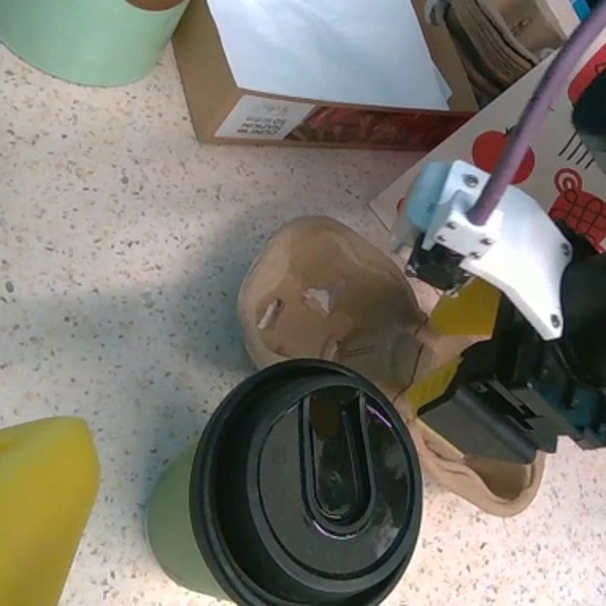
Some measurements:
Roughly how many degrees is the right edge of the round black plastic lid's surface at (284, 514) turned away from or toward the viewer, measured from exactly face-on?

28 degrees away from the viewer.

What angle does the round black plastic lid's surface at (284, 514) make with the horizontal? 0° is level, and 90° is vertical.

2 degrees.

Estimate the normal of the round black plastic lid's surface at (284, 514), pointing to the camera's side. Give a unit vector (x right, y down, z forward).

[0.49, -0.33, -0.80]

